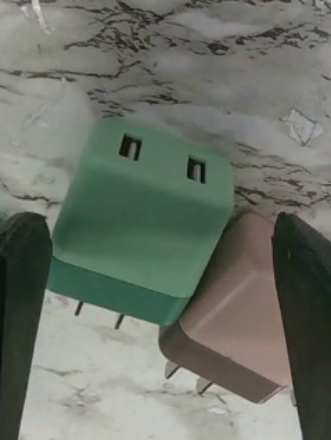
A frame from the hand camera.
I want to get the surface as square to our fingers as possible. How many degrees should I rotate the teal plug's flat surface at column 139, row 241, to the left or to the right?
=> turn it left by 3°
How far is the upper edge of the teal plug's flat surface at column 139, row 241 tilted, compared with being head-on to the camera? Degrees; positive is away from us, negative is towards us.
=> -29
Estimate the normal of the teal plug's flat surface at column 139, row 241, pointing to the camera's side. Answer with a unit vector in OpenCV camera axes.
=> (0.02, 0.46, -0.89)
